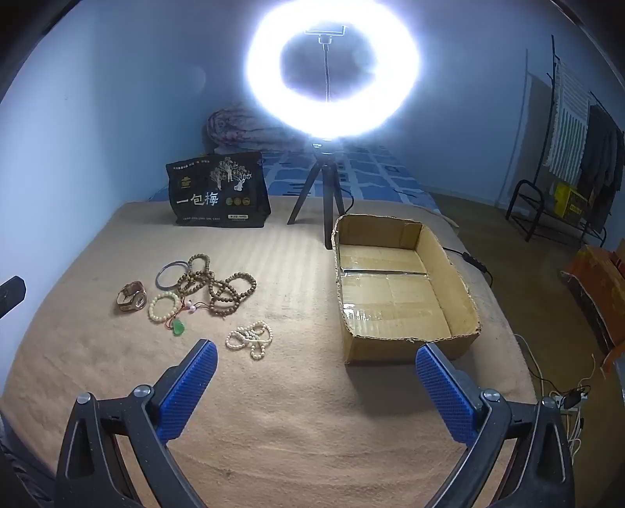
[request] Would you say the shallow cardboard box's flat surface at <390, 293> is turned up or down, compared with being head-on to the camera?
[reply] Up.
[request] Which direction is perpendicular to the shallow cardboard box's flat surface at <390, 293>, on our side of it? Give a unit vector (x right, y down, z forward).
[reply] x=0.02, y=-0.81, z=-0.59
